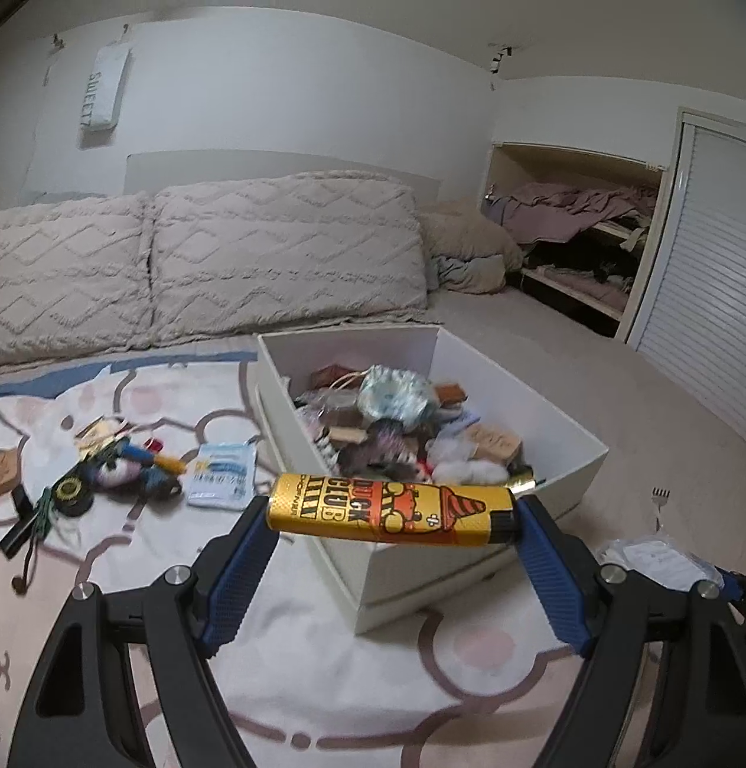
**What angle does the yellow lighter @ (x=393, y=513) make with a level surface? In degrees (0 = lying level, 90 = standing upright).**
5 degrees.

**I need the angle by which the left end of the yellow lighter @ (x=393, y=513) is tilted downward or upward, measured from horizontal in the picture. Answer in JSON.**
{"direction": "up", "degrees": 4}

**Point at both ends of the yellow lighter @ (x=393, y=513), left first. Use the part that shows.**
(x=268, y=500) and (x=519, y=518)

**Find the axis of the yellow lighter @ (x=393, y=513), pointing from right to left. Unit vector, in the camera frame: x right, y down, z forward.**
(-1.00, -0.08, 0.06)

